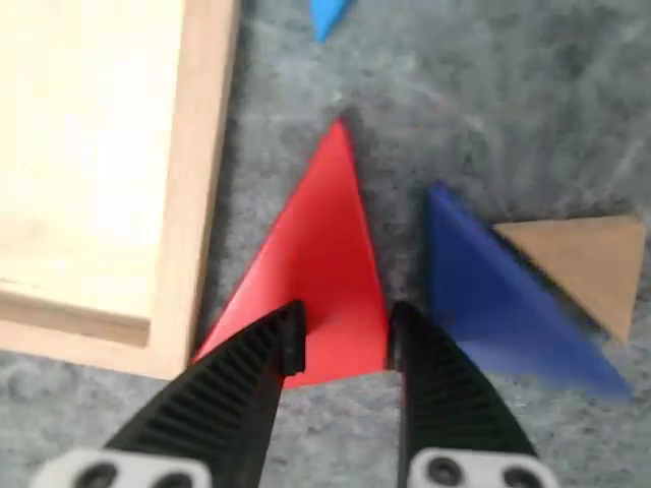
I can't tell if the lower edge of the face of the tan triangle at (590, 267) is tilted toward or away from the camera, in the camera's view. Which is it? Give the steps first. Normal (right, down, forward): (-0.09, 0.32, -0.94)
Result: away
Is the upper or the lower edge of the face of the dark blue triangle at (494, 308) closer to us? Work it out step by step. Normal (right, down, forward): (-0.74, 0.34, -0.58)
Result: upper
